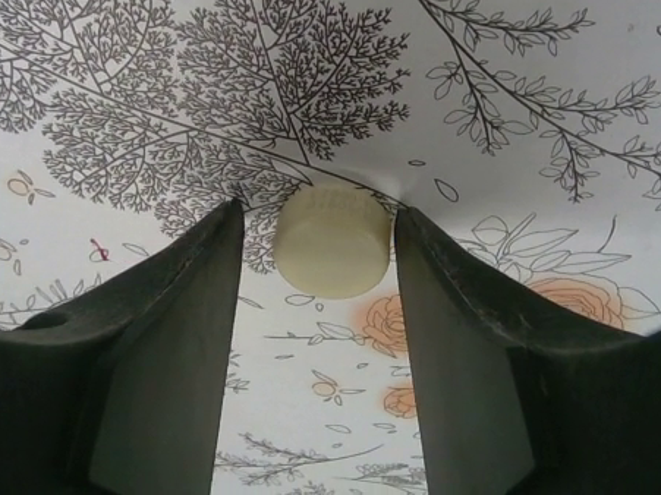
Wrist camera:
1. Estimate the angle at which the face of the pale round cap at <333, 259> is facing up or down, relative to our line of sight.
Down by 43°.
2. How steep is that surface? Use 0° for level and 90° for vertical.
2°.
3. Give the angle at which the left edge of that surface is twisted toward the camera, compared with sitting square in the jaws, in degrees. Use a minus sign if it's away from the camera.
-3
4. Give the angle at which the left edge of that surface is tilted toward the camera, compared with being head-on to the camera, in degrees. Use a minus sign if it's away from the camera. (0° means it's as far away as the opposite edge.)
-3
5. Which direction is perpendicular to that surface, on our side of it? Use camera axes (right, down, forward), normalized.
x=-0.05, y=0.67, z=-0.74
